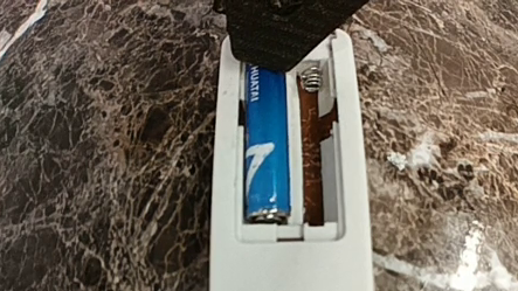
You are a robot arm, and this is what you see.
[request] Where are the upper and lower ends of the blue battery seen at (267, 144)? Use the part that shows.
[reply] (265, 65) and (269, 222)
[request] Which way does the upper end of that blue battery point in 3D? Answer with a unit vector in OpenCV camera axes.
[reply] (-0.02, -0.91, 0.42)
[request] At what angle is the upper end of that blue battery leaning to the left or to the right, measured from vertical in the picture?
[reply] 1° left
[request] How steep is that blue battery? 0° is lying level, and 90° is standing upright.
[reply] 3°
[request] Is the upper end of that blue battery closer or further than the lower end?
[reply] further
